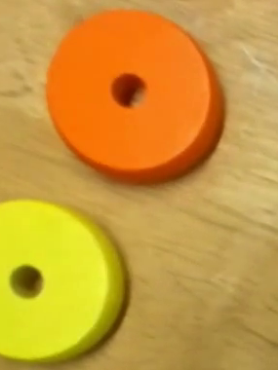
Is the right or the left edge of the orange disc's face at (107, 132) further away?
The left edge

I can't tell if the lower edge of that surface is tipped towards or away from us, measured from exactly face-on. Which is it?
Towards us

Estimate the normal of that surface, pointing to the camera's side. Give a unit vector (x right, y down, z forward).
(-0.28, -0.18, -0.94)

